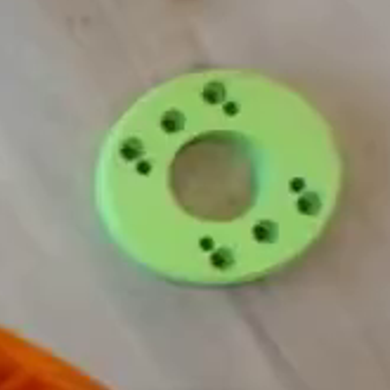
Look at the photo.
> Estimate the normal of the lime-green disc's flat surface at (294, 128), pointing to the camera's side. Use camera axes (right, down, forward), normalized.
x=0.31, y=-0.23, z=-0.92
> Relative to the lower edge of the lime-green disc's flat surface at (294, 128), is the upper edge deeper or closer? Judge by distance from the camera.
deeper
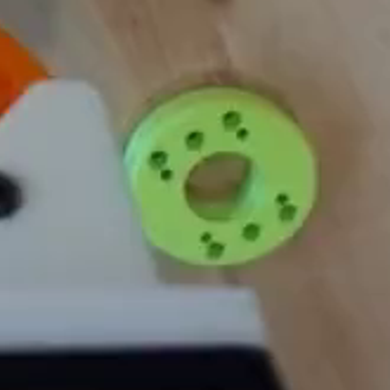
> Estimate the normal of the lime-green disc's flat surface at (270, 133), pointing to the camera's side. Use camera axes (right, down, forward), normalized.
x=0.32, y=0.40, z=-0.86
